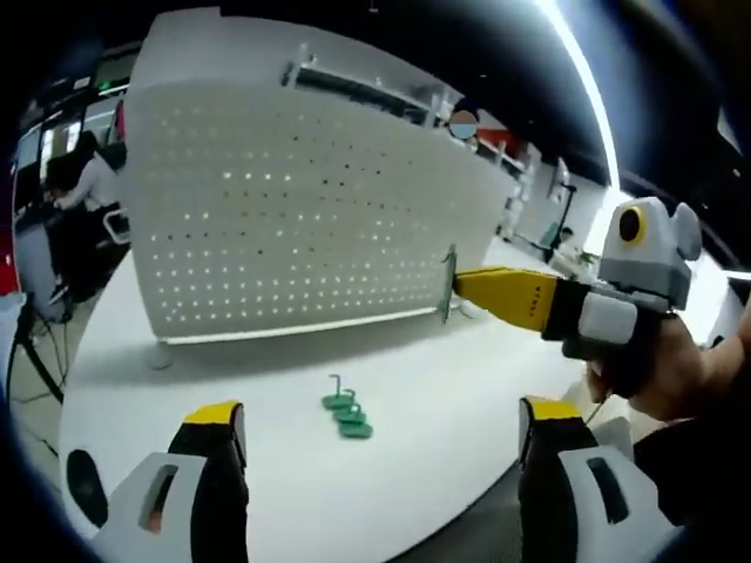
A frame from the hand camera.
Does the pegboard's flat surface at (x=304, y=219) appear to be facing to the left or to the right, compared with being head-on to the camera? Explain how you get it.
Normal (right, down, forward): [0.49, 0.51, -0.71]
Result: right
